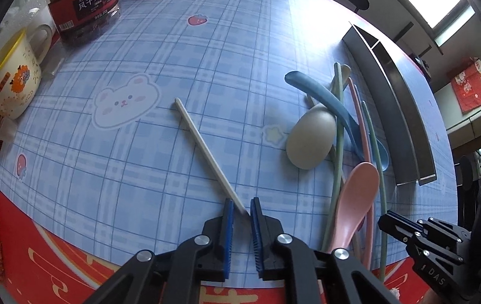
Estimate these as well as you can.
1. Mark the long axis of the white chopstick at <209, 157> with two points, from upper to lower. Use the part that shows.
<175, 98> and <245, 216>
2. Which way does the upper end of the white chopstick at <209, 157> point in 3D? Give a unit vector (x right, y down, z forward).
x=-0.53, y=-0.83, z=0.16
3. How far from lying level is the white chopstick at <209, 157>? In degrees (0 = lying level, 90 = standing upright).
0 deg
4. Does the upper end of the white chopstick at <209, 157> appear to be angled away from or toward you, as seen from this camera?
away
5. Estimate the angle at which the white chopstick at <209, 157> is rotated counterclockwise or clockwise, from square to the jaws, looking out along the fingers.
35 deg CCW
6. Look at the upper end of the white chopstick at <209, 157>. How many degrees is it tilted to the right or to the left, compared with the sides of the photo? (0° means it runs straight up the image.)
31 deg left
